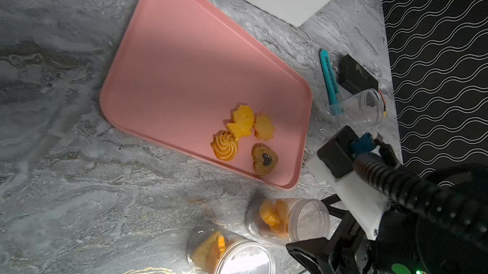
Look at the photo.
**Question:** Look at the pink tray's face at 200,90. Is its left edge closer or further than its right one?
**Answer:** closer

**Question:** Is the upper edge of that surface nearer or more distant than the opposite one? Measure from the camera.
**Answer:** more distant

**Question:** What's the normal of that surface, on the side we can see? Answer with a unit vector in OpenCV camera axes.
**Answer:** x=0.47, y=-0.23, z=-0.85

